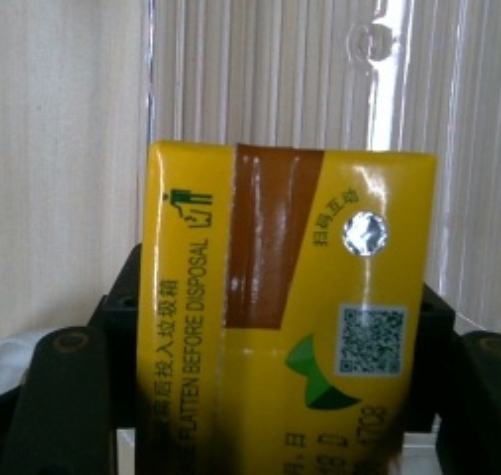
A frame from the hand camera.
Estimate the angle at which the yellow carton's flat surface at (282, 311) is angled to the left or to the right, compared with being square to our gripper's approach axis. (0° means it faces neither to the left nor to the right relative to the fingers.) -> left by 1 deg
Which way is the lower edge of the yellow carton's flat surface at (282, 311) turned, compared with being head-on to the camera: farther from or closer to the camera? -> farther
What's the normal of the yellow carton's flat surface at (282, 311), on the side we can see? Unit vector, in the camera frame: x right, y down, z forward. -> (0.07, 0.11, -0.99)
